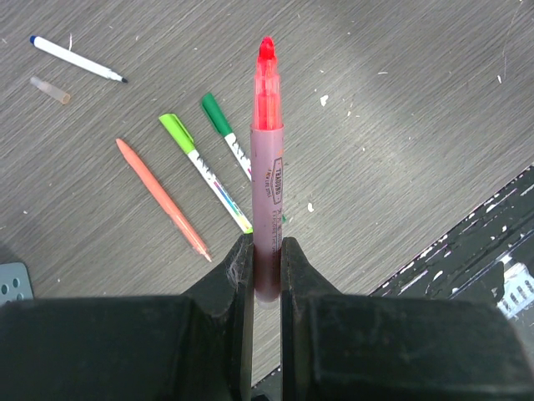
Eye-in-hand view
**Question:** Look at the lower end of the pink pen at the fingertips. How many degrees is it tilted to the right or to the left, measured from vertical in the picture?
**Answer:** 0°

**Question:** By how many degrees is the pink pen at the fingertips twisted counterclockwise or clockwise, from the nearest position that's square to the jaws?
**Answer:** 1° CCW

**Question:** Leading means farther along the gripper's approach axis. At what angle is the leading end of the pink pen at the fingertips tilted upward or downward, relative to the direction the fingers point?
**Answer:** 68° up

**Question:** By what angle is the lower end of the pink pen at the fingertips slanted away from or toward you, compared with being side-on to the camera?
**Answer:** 28° away

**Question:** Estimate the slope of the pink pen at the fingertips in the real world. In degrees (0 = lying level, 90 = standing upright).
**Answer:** 22°

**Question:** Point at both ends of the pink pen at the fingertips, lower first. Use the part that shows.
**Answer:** x=267, y=302 and x=266, y=37

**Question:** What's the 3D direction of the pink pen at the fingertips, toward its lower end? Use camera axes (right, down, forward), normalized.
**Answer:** (0.00, 0.88, 0.48)

